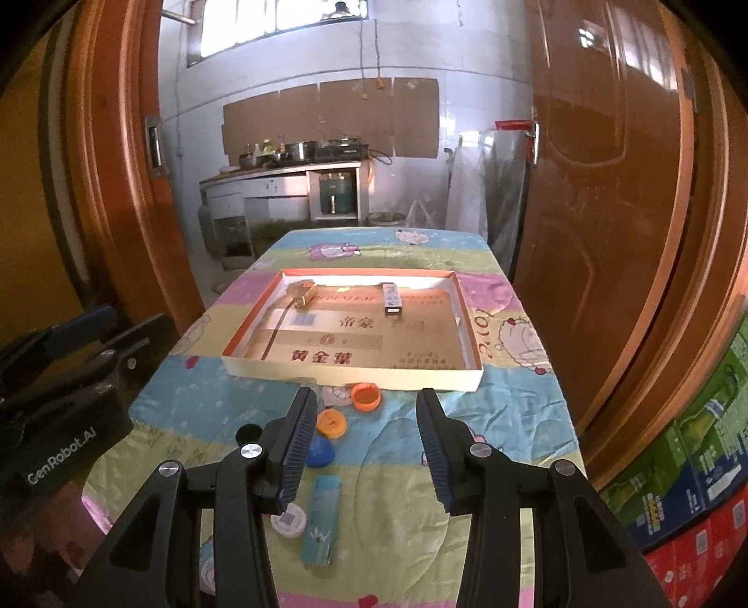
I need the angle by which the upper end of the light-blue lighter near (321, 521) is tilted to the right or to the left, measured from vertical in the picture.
9° right

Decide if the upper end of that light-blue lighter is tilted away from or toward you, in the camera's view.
away

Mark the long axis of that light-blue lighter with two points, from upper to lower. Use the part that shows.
(329, 474) and (315, 566)

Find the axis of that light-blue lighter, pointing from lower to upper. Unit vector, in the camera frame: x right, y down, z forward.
(0.05, -0.54, 0.84)

